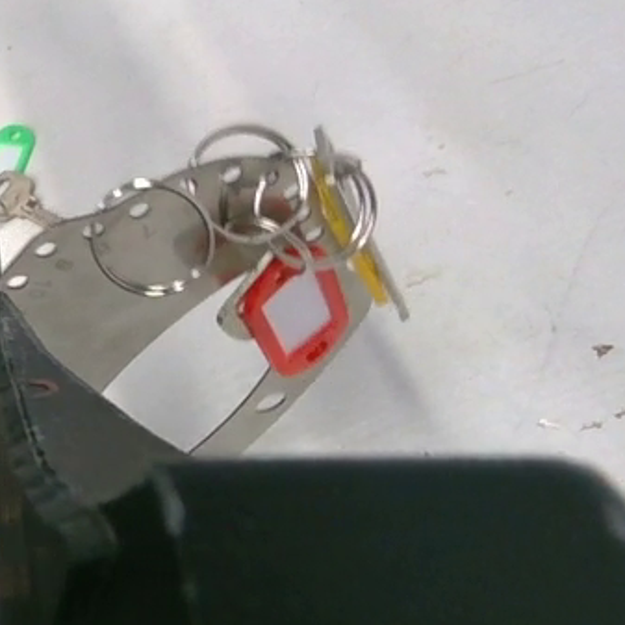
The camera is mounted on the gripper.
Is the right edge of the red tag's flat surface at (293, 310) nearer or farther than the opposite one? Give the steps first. Normal (right, down, forward): [0.58, 0.47, -0.66]
Result: farther
